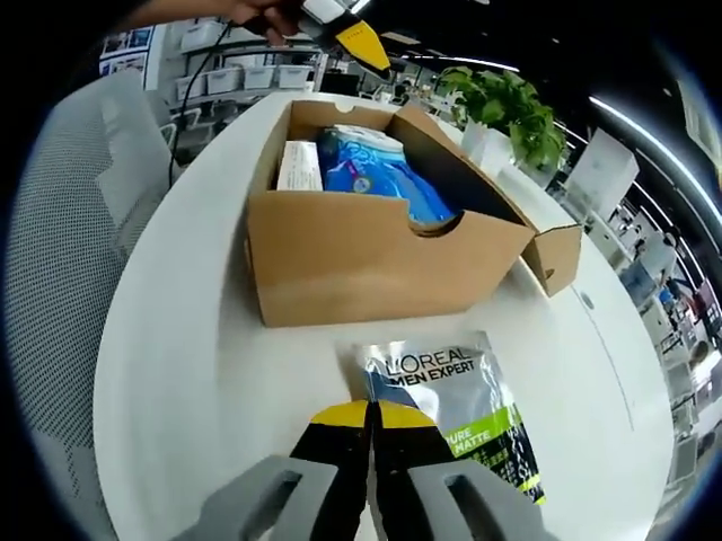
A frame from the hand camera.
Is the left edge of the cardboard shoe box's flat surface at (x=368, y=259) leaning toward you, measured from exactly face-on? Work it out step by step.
Normal (right, down, forward): [0.21, 0.73, -0.65]
Result: yes

